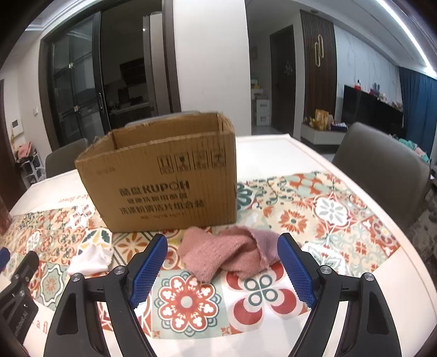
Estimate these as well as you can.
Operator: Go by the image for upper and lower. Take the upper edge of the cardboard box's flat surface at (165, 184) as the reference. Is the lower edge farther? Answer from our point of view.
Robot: Yes
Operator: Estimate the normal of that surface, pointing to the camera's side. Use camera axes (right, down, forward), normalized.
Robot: (0.09, 0.54, -0.83)
